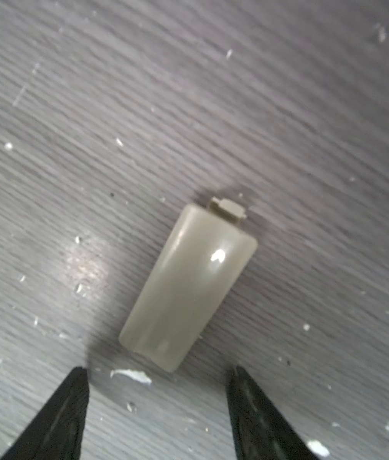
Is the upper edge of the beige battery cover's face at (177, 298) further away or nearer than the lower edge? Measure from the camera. Nearer.
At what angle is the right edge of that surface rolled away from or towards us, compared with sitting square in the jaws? Towards by 7 degrees.
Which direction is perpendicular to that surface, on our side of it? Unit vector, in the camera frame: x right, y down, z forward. x=0.02, y=0.28, z=-0.96
